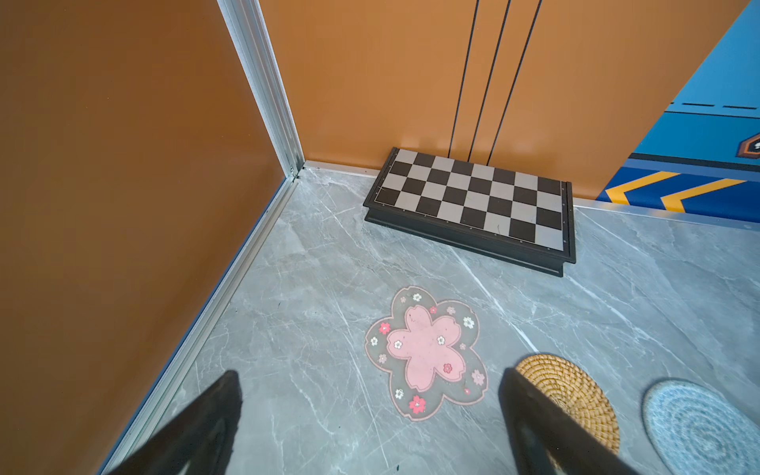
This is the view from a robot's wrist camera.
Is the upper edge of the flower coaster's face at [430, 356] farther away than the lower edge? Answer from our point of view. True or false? true
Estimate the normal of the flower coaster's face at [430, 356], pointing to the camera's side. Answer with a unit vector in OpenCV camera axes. x=-0.04, y=-0.60, z=-0.80
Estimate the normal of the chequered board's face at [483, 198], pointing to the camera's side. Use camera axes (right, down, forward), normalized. x=-0.04, y=-0.60, z=-0.80
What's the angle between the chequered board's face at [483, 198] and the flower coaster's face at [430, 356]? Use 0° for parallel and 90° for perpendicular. 0°
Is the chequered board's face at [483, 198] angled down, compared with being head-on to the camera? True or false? false
